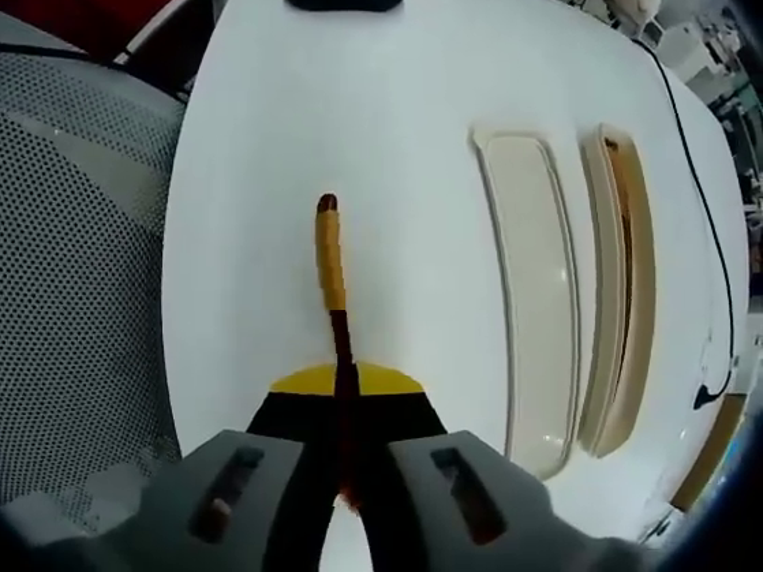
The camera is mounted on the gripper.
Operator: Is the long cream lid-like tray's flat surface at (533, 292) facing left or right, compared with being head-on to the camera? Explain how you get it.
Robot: Normal (right, down, forward): [0.09, 0.00, -1.00]
Result: Right
